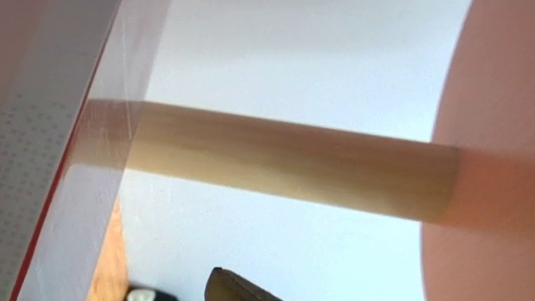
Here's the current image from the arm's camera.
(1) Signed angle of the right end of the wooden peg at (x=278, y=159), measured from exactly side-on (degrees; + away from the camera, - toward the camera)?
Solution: 5
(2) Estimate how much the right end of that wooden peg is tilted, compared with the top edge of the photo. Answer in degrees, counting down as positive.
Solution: 10
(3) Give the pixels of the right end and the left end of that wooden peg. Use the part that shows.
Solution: (x=451, y=191) and (x=133, y=133)
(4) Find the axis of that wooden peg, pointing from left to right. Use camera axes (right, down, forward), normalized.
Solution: [0.98, 0.20, 0.06]
